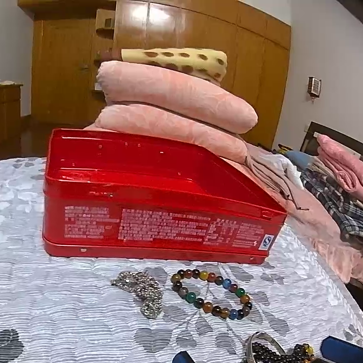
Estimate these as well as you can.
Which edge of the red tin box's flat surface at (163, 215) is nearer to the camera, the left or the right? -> left
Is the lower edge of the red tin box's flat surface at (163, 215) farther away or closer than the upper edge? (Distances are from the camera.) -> farther away
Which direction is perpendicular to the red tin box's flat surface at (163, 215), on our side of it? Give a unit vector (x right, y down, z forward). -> [0.38, 0.37, -0.85]
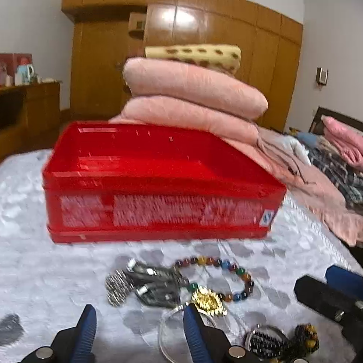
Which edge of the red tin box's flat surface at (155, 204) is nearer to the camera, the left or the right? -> left
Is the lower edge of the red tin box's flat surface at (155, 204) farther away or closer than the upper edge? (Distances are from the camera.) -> farther away
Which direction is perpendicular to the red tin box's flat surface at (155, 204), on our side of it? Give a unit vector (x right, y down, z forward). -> [0.31, 0.43, -0.85]
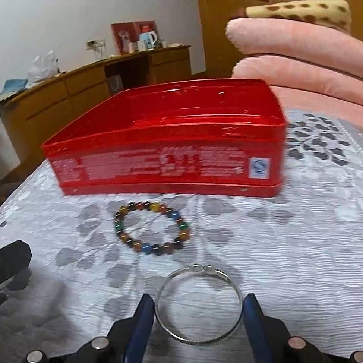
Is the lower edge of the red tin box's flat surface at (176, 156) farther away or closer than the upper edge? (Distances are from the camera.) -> farther away
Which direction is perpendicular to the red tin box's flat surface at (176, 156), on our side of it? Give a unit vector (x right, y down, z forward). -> [-0.23, 0.56, -0.80]
